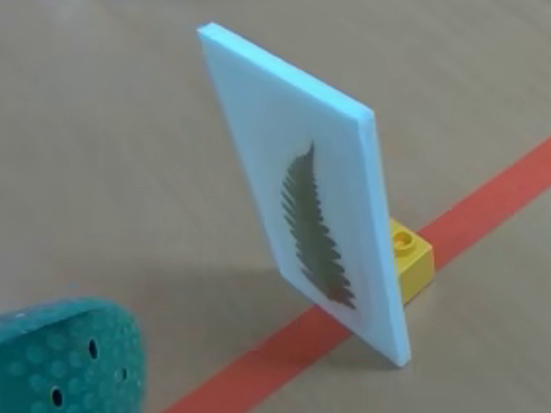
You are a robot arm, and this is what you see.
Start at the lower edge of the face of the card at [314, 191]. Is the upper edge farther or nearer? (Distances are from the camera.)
nearer
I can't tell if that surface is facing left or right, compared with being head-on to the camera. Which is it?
left
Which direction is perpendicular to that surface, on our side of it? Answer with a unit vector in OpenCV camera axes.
x=-0.74, y=0.57, z=-0.34
